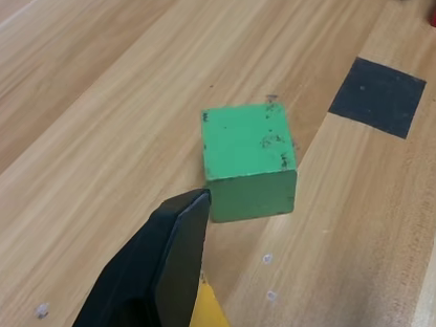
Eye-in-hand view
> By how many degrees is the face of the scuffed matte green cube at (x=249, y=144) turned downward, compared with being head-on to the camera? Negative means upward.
-37
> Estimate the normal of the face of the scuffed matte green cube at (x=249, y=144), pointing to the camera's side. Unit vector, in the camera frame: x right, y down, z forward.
x=-0.10, y=-0.57, z=-0.82
